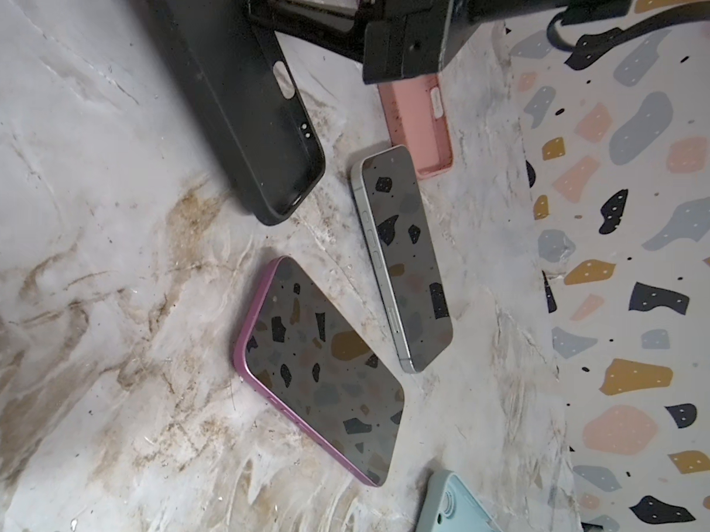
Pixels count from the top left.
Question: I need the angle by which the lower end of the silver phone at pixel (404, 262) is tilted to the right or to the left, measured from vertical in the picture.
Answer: to the right by 14 deg

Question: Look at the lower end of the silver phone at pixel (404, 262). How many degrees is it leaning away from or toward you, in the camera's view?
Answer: away from me by 7 deg

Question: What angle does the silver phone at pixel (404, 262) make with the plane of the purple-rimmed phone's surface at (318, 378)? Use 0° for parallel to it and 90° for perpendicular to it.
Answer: 1 deg

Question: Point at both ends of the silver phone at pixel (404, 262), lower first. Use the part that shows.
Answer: (430, 370) and (377, 152)

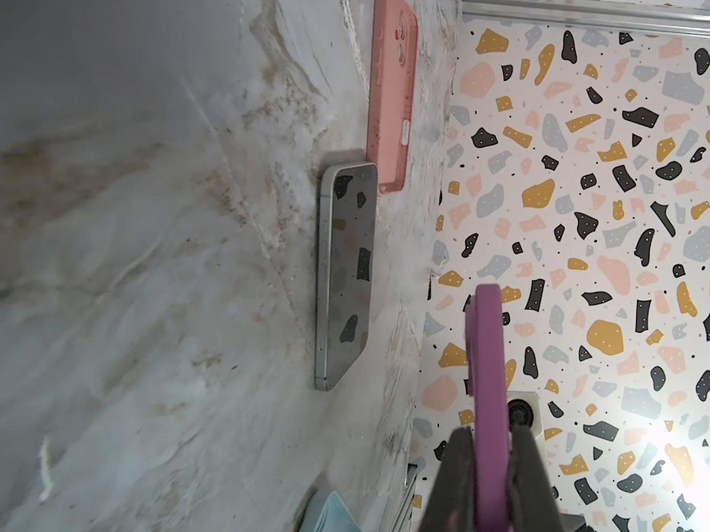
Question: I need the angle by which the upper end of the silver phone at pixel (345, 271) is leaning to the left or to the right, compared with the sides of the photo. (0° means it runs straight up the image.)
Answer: to the right by 2 deg

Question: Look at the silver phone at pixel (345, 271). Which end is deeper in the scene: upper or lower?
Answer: the lower end

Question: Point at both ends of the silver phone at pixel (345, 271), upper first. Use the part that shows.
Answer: (349, 160) and (341, 388)

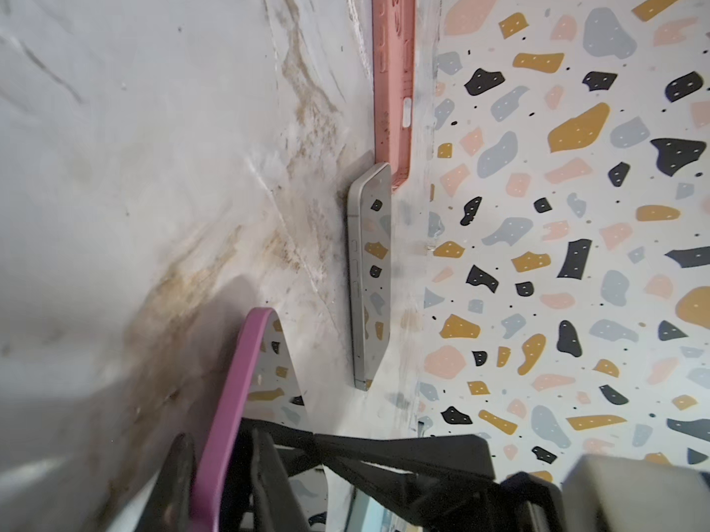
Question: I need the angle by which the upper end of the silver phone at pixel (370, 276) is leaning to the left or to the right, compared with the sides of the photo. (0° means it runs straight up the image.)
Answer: 0 deg

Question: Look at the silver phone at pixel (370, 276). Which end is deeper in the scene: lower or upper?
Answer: the lower end

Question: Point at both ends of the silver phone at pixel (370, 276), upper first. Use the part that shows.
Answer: (371, 163) and (369, 391)

